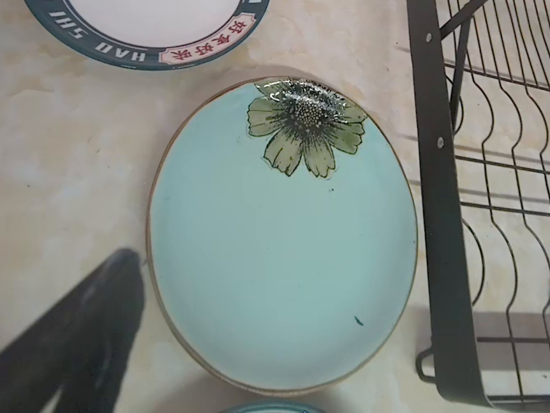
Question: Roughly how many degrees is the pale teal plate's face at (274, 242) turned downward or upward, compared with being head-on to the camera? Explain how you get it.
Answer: Normal (right, down, forward): [0.20, -0.14, -0.97]
Result: 5° upward.

